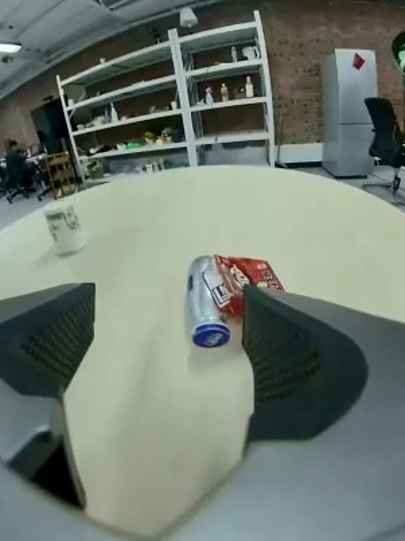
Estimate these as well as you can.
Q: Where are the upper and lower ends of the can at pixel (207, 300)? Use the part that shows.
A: (202, 256) and (211, 347)
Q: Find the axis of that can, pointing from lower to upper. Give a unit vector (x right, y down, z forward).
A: (-0.08, -0.82, 0.56)
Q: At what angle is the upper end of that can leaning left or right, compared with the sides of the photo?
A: left by 5 degrees
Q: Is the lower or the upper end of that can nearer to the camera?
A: the lower end
